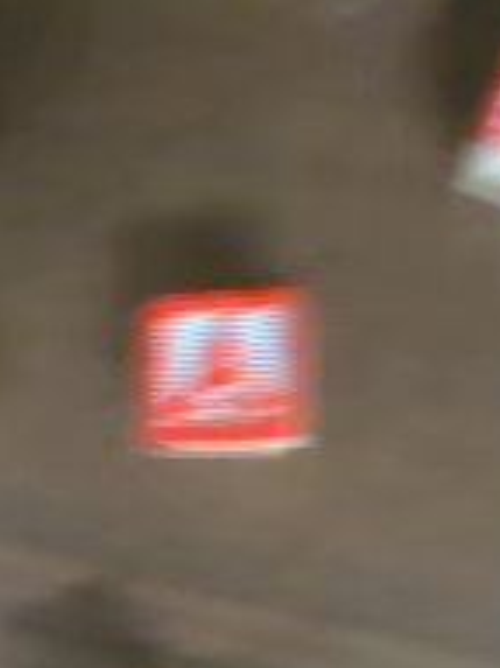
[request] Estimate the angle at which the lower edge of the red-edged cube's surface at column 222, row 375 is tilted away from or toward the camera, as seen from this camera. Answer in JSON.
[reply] {"direction": "toward", "degrees": 7}
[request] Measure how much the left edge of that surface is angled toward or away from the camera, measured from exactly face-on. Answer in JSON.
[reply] {"direction": "away", "degrees": 6}
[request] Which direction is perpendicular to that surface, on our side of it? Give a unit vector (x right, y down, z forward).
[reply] x=-0.08, y=-0.16, z=-0.98
